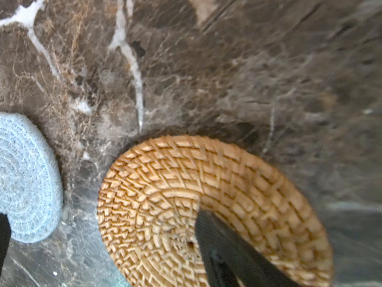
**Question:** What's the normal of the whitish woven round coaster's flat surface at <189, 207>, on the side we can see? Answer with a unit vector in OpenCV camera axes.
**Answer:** x=-0.07, y=0.32, z=-0.95

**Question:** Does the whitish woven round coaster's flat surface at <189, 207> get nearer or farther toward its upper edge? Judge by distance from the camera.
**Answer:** Nearer.

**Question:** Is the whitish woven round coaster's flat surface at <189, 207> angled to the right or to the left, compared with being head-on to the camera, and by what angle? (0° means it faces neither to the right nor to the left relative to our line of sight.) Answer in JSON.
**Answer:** {"direction": "left", "degrees": 7}

